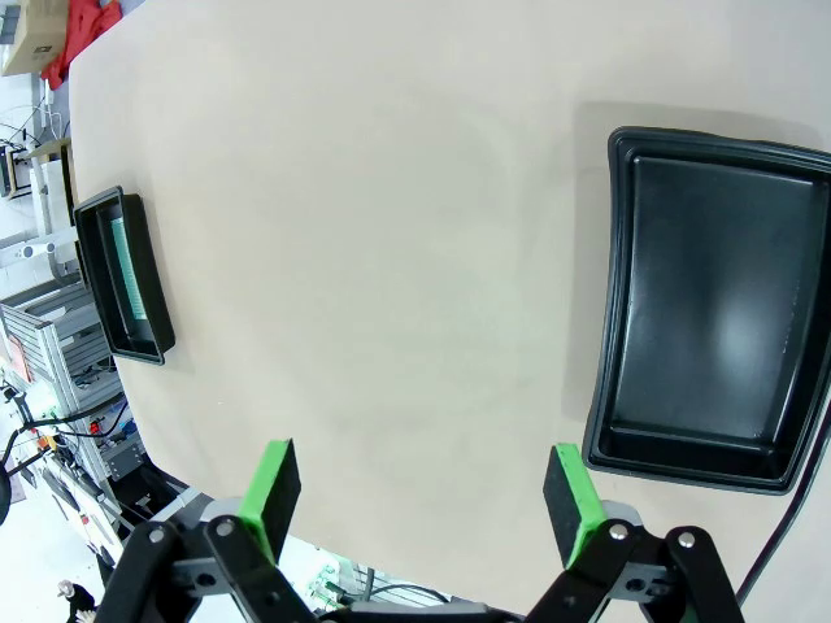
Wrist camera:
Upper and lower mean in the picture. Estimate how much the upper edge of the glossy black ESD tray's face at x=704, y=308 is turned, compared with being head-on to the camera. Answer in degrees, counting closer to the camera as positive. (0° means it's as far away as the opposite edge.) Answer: 18
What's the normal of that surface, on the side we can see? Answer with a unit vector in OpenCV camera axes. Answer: x=-0.44, y=0.32, z=-0.84
